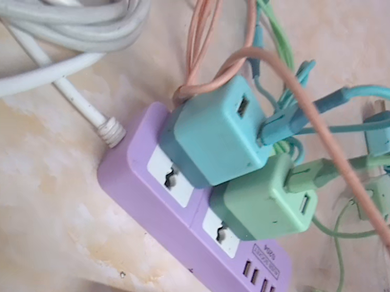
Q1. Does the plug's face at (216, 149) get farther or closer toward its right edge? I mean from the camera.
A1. Closer.

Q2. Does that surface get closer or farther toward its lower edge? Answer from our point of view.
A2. Farther.

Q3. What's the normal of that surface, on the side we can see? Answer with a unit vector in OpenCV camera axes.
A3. (-0.28, 0.65, -0.71)

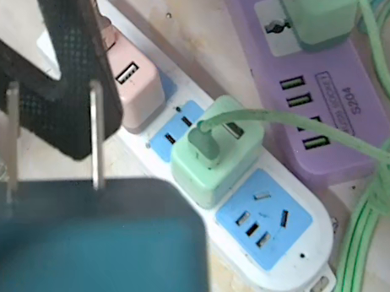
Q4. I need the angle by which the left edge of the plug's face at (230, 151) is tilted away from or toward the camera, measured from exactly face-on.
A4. Toward by 3 degrees.

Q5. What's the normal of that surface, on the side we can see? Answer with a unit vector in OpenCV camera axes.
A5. (-0.01, -0.29, -0.96)

